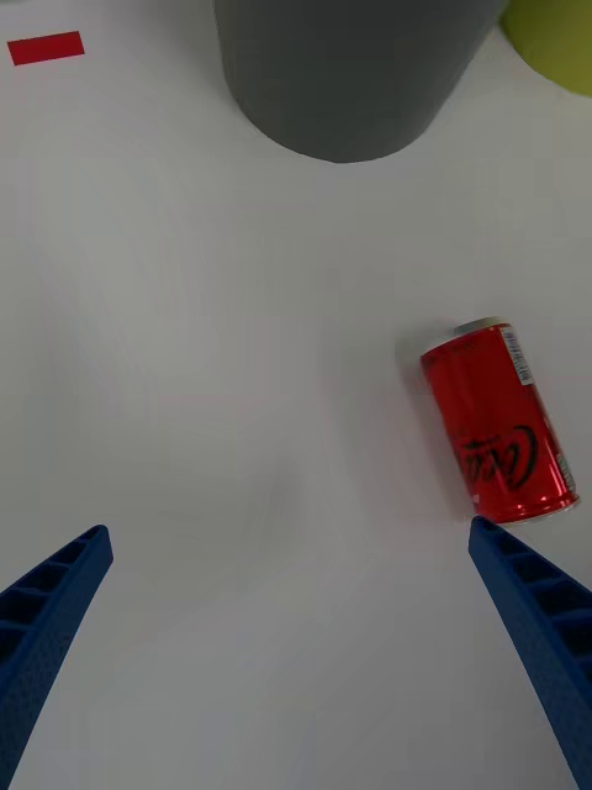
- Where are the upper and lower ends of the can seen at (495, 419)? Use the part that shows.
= (462, 325) and (531, 519)
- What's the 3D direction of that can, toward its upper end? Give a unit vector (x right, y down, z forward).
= [-0.28, -0.95, 0.17]
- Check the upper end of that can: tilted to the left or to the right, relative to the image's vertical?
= Left
